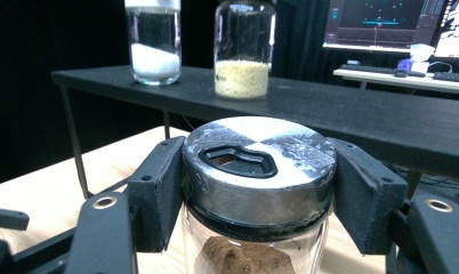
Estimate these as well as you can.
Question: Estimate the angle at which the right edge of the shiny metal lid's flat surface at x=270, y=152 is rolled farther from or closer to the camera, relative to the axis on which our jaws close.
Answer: 1° farther from the camera

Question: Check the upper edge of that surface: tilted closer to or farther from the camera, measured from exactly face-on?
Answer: farther from the camera

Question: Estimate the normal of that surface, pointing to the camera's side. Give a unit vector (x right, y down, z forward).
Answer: x=0.02, y=-0.90, z=-0.44

